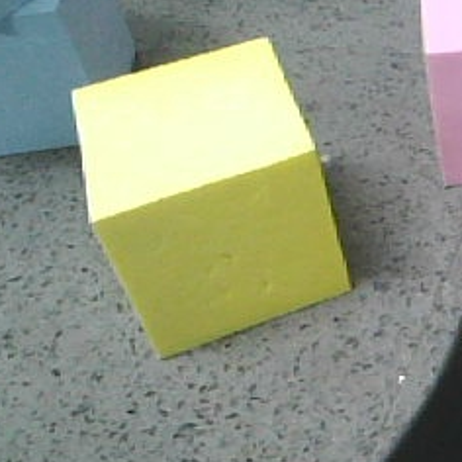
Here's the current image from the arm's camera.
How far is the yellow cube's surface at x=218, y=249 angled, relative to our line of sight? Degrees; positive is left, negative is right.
-14
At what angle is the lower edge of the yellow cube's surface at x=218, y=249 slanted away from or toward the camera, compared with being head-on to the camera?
43 degrees away from the camera
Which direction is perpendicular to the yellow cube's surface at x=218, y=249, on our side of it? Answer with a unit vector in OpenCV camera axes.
[0.19, 0.66, -0.73]
